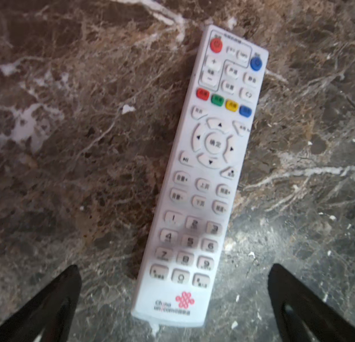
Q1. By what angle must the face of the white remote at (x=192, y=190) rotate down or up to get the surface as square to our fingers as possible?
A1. Turn it 26° down

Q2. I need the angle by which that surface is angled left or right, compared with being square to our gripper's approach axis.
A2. 13° right

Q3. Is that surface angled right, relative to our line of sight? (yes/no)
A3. Yes

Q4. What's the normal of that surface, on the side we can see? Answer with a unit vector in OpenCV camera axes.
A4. (0.23, 0.03, -0.97)

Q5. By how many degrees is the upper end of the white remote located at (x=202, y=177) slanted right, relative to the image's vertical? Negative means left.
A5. 12

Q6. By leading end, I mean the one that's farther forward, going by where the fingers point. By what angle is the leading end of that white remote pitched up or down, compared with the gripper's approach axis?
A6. 61° up

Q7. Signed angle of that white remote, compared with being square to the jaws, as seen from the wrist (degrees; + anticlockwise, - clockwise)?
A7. -16

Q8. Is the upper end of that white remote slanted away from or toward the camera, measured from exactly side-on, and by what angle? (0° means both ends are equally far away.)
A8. 2° away from the camera

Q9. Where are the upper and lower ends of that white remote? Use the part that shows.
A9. (x=235, y=28) and (x=168, y=330)

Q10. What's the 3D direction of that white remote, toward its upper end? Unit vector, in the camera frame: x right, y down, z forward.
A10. (0.24, -0.97, 0.02)

